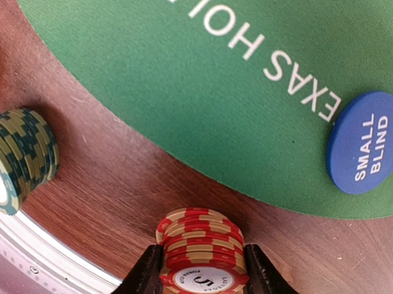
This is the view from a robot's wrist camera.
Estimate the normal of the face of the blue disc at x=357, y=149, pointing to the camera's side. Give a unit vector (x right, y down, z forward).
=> (-0.07, 0.39, -0.92)
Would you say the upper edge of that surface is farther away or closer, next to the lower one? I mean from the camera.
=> closer
